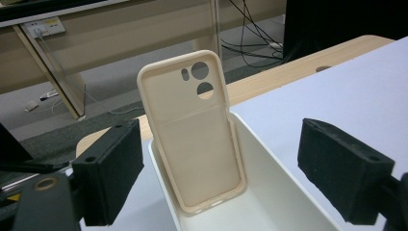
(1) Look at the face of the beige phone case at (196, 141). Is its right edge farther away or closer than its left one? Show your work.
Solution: Normal (right, down, forward): (0.30, 0.23, -0.93)
Result: farther away
